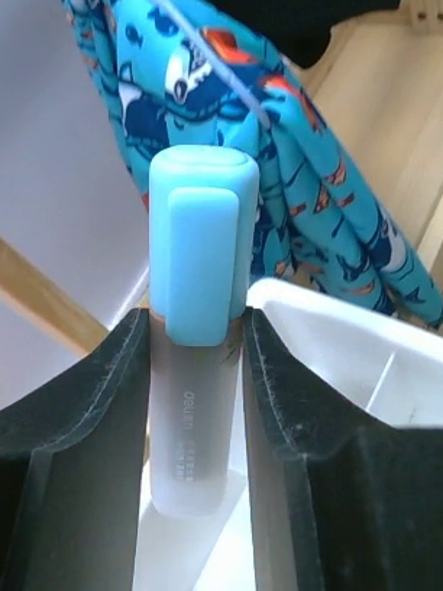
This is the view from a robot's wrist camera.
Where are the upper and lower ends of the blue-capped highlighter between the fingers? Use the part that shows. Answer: (204, 146) and (185, 516)
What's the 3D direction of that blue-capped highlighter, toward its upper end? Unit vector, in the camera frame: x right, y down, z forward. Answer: (0.06, -0.86, -0.50)
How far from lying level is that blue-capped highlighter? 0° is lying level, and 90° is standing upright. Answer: 52°
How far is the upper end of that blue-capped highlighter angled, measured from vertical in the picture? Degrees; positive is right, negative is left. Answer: 3
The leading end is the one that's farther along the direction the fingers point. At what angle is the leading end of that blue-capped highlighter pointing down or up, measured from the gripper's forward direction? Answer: Up by 65°
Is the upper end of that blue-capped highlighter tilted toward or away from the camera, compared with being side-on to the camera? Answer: Toward
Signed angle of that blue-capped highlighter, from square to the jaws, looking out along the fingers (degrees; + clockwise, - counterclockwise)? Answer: 4
